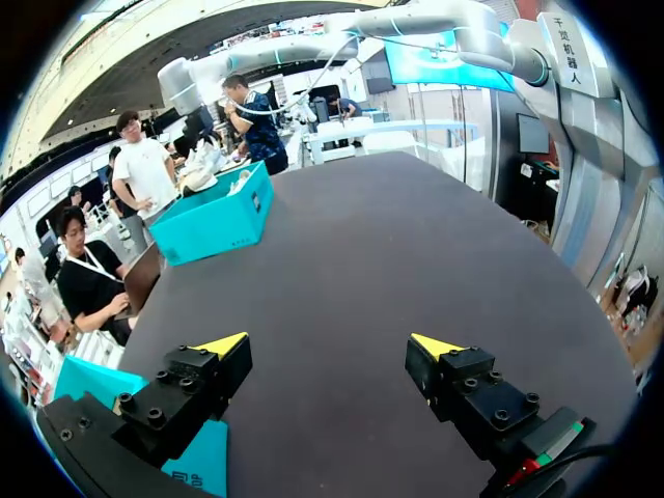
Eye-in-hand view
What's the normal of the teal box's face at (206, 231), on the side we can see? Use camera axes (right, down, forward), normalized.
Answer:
(0.13, 0.58, -0.80)
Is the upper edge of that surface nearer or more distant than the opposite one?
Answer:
Nearer
